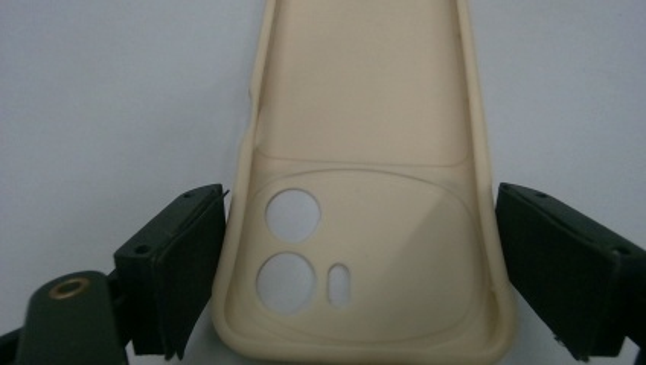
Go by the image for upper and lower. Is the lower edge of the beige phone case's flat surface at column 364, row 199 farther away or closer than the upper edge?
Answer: Closer.
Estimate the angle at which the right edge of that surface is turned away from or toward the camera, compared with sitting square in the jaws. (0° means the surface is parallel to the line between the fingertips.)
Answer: 0°.
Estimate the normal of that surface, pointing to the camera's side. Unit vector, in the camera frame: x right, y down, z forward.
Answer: x=-0.01, y=-0.37, z=-0.93
